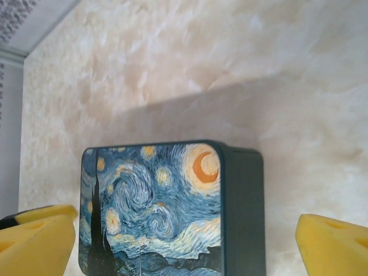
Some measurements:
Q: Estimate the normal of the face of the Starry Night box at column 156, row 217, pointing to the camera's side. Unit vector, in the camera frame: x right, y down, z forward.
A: x=-0.63, y=-0.07, z=-0.78
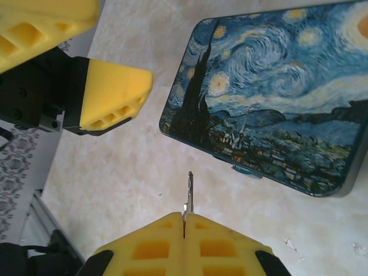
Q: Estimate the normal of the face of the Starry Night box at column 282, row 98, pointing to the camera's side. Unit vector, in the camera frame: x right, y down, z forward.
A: x=-0.65, y=-0.22, z=-0.73
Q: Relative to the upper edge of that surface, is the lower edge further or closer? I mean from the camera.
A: Closer
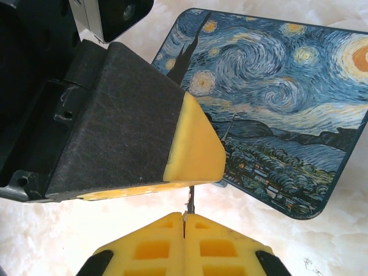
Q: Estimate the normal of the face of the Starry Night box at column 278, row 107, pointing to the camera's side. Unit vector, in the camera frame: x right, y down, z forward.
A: x=-0.41, y=-0.27, z=-0.87
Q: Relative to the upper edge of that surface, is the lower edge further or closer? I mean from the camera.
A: Closer
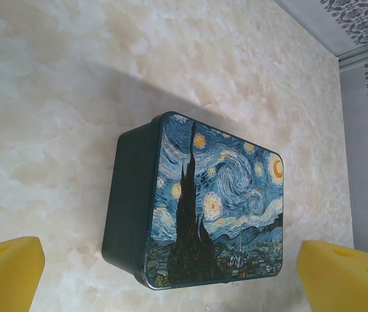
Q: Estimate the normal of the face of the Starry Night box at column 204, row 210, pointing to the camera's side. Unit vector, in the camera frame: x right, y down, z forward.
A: x=0.65, y=-0.11, z=-0.75
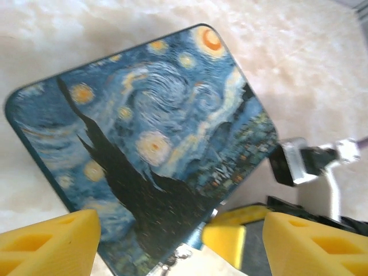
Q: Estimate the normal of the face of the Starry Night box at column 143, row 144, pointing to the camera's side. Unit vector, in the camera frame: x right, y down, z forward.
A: x=0.46, y=-0.23, z=-0.85
